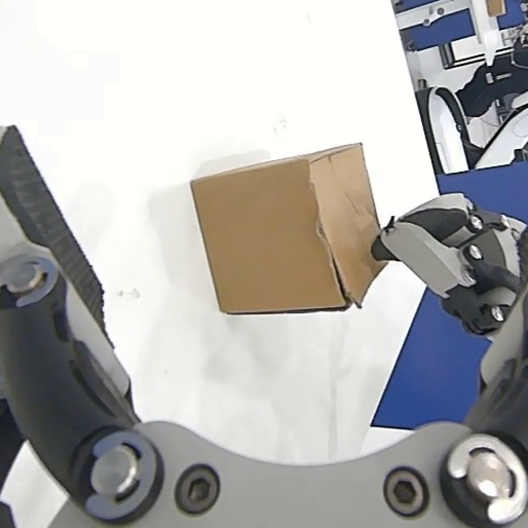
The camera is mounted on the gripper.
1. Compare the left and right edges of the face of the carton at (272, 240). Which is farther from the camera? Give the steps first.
Normal (right, down, forward): [-0.46, 0.33, -0.83]
Result: the left edge
